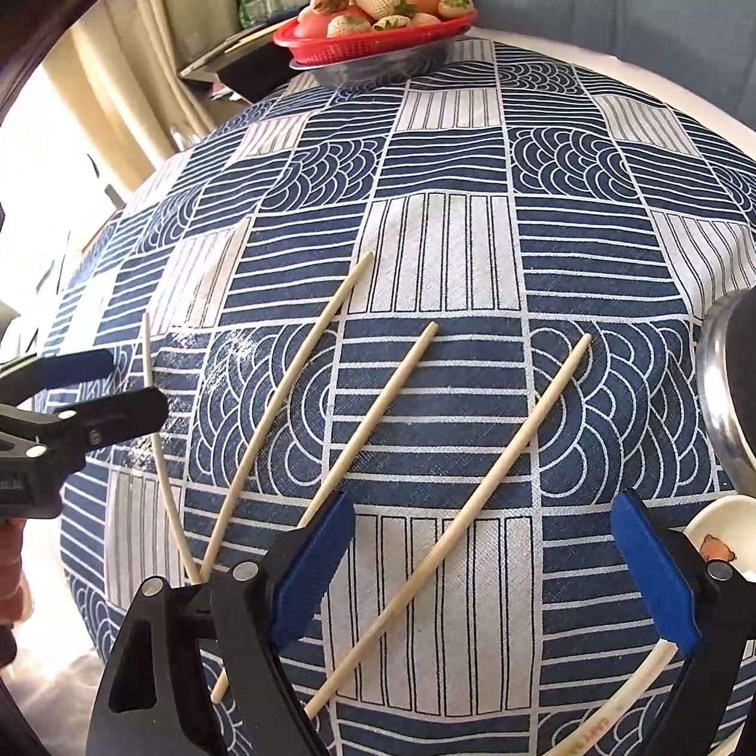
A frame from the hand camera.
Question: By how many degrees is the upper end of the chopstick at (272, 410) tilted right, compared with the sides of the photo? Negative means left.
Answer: 27

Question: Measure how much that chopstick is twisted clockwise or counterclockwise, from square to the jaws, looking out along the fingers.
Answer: 27° clockwise

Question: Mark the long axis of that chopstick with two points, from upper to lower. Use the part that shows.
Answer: (370, 252) and (202, 580)

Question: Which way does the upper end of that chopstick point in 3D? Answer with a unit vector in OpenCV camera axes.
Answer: [0.47, -0.85, 0.23]

